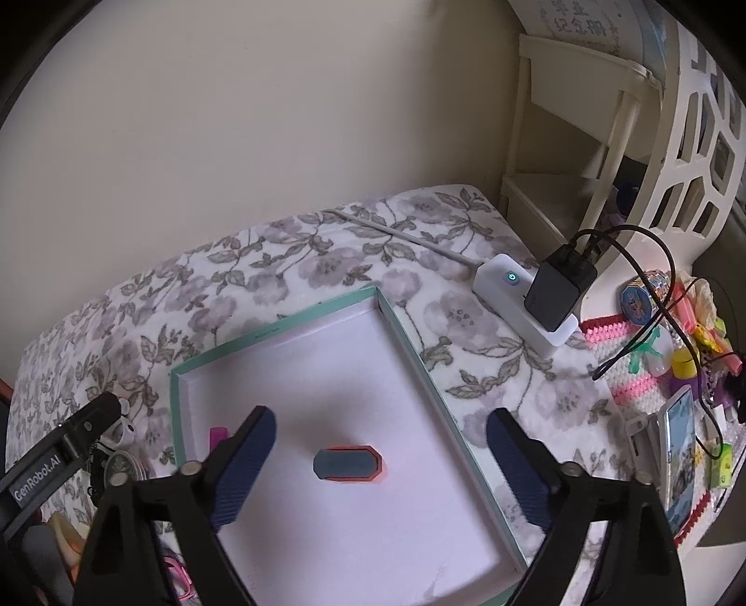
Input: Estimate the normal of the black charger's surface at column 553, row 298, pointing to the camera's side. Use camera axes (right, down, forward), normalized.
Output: x=-0.80, y=0.53, z=-0.26
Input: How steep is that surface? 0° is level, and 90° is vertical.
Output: 87 deg
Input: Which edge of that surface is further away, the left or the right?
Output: Left
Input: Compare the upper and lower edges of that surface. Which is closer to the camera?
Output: Upper
